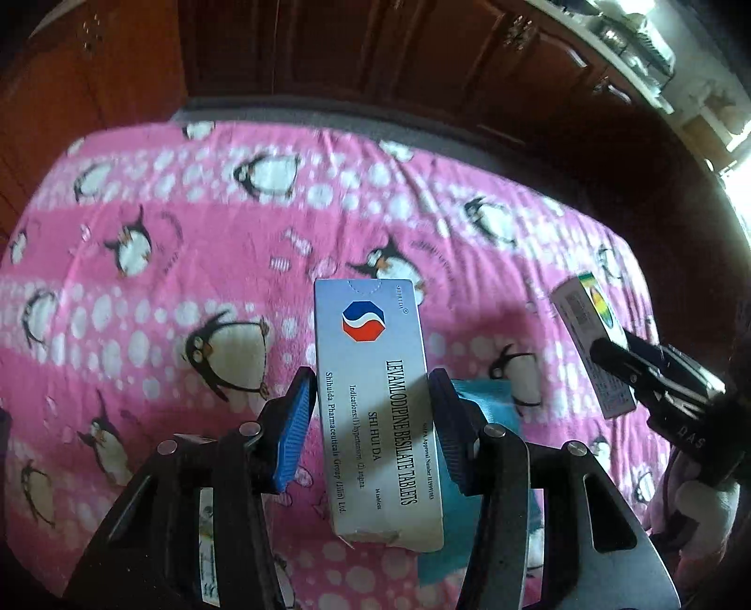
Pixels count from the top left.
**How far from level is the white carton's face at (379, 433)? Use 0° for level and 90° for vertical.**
11°

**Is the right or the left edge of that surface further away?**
the right edge

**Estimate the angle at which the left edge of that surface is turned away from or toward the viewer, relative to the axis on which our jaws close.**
6° toward the viewer

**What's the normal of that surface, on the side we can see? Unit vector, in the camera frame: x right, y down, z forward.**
x=0.13, y=-0.49, z=-0.86

